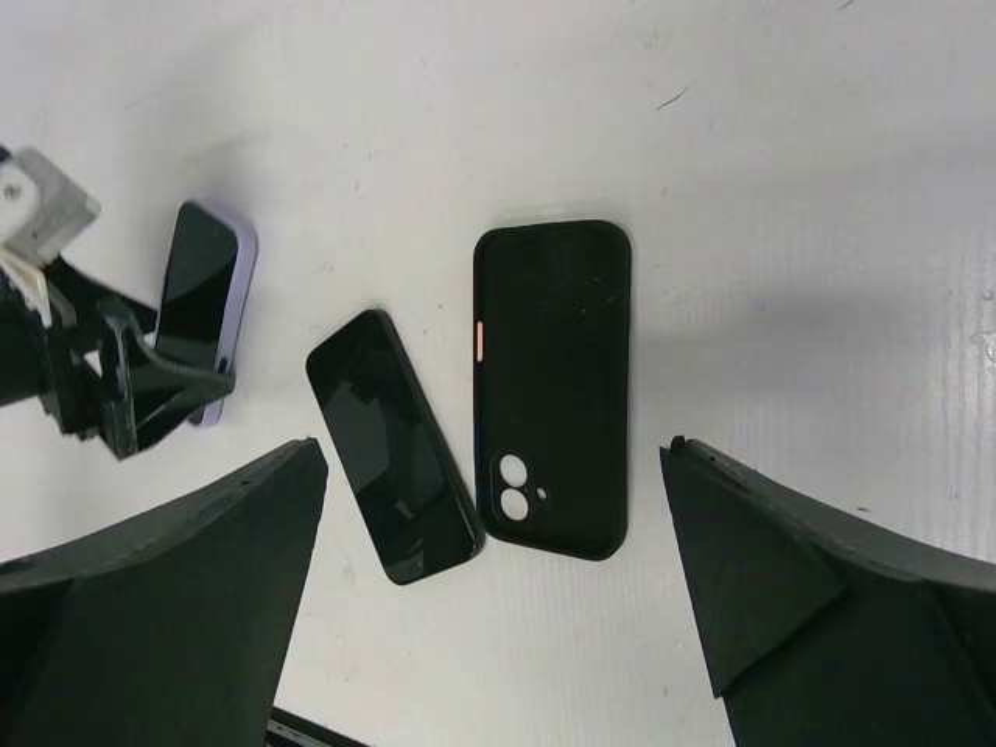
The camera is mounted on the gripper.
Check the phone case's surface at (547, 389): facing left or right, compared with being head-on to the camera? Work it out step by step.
Normal (right, down, forward): (-0.54, 0.10, -0.84)
Result: left
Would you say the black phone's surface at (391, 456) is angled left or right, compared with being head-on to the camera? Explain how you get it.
Normal (right, down, forward): (-0.53, 0.08, -0.84)
Result: left
